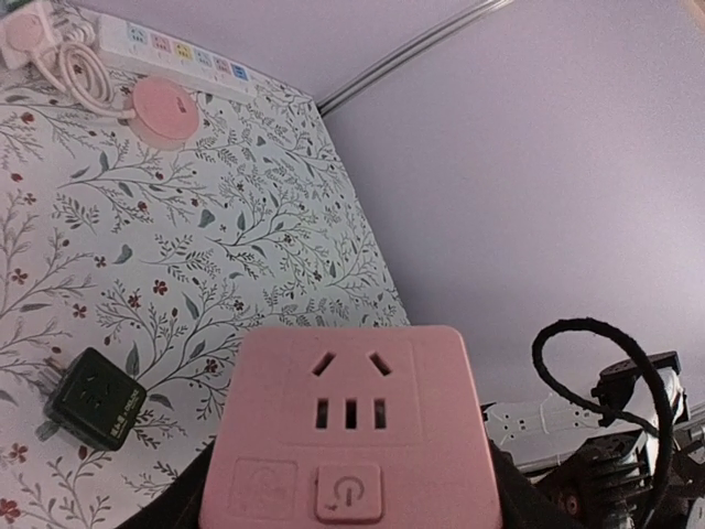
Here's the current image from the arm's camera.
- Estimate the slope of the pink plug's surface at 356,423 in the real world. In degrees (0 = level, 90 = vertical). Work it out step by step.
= Normal (right, down, forward): [0.02, -0.81, -0.59]
Up: [0.79, -0.39, -0.47]
Result: 53 degrees.
